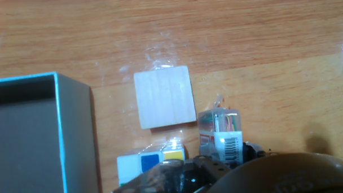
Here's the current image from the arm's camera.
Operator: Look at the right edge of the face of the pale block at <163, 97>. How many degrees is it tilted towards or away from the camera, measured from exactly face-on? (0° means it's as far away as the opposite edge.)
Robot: 4° towards.
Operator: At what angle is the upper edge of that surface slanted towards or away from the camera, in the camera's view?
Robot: 5° away.
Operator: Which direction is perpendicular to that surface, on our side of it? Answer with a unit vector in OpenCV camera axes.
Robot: x=-0.04, y=-0.09, z=-0.99
